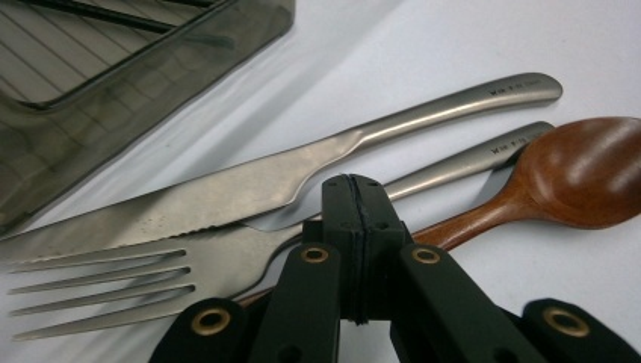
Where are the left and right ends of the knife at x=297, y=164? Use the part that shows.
x=16, y=269 and x=556, y=68

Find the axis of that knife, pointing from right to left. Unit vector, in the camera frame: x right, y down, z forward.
[-0.89, 0.35, -0.28]

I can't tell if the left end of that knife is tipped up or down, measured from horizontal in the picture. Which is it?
down

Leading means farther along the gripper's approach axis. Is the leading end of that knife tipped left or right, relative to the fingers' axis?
right

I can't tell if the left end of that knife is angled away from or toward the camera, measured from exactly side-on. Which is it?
toward

